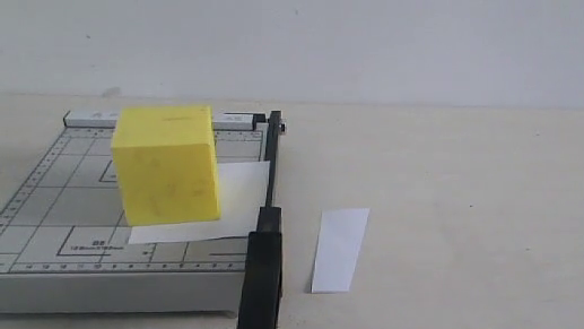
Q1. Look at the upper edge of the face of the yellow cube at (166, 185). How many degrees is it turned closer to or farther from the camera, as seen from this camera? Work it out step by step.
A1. Normal (right, down, forward): x=0.12, y=0.49, z=-0.86
Result: closer by 32°

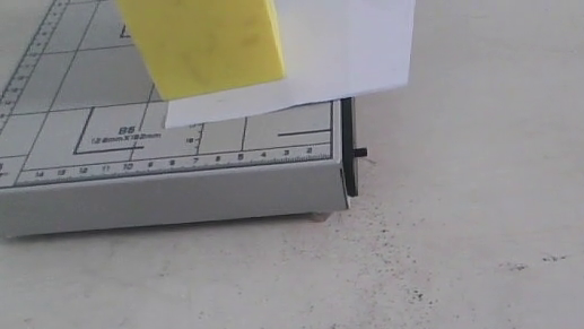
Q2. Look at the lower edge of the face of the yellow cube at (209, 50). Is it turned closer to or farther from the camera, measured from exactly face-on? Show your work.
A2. Normal (right, down, forward): x=0.10, y=0.71, z=-0.70
Result: farther

